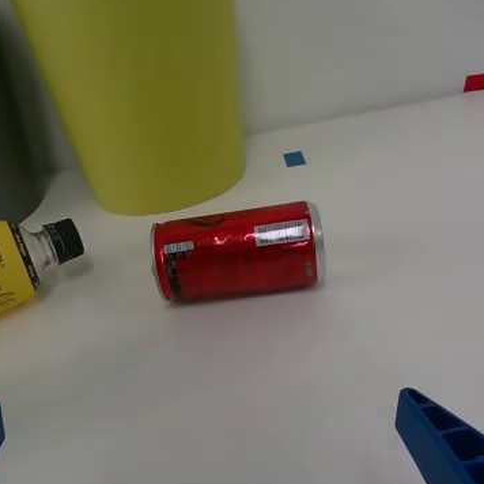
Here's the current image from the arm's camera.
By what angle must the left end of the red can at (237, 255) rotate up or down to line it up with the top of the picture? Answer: turn it up by 8 degrees
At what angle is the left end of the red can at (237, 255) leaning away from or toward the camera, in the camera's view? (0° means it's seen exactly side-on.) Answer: away by 2 degrees
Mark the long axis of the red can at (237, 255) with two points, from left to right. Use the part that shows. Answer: (152, 266) and (323, 243)
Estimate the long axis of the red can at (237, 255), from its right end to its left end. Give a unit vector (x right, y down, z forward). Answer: [-0.99, 0.14, 0.02]
